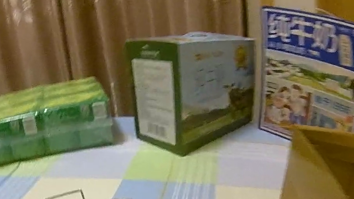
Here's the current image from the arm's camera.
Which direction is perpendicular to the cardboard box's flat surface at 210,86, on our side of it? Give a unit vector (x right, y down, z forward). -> [0.75, 0.16, -0.64]
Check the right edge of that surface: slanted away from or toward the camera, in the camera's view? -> Away from the camera
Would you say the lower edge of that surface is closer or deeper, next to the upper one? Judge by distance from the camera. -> Deeper
